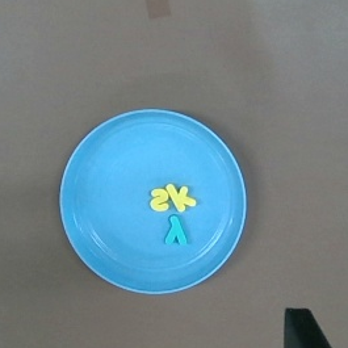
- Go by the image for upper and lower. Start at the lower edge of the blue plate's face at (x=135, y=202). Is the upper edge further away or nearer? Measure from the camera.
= Nearer
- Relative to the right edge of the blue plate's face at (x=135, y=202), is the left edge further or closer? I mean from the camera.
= Further
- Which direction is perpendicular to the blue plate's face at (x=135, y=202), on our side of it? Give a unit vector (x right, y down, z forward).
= (-0.08, 0.16, -0.98)
